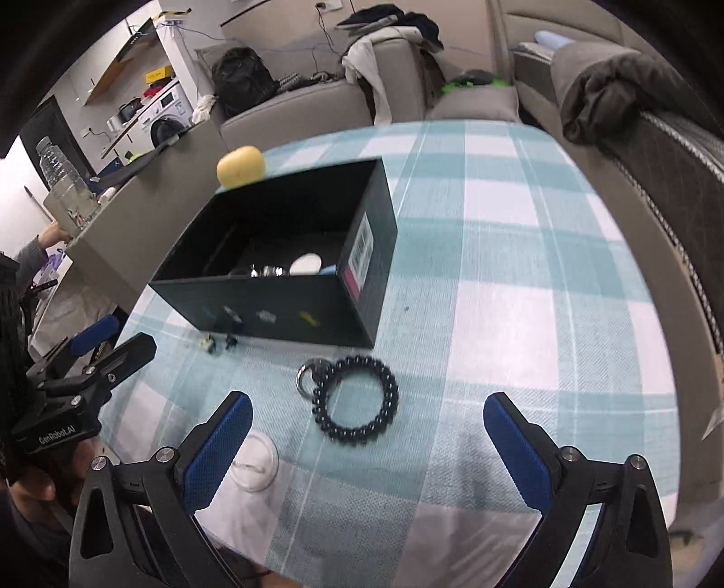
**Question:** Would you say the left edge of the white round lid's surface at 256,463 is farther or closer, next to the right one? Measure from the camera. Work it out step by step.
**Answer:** Normal (right, down, forward): (-0.24, -0.59, -0.77)
Result: Farther

